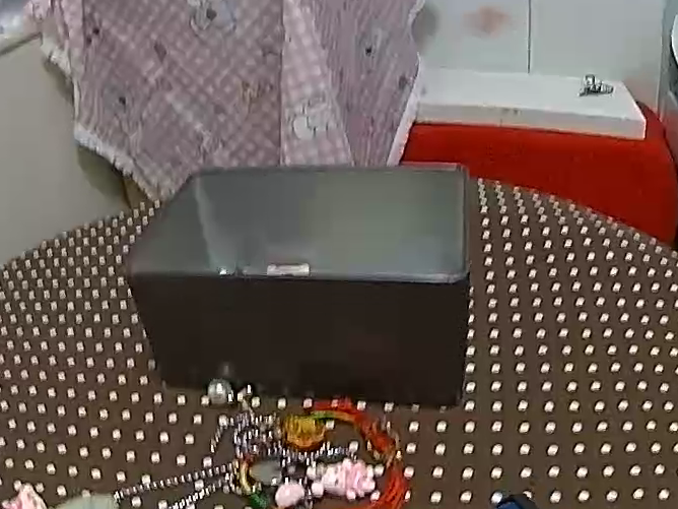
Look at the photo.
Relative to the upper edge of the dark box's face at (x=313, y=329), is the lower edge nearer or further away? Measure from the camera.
Further away
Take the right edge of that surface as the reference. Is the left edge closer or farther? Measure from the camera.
Farther
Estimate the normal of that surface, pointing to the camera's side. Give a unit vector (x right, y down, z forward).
(-0.15, 0.56, -0.81)
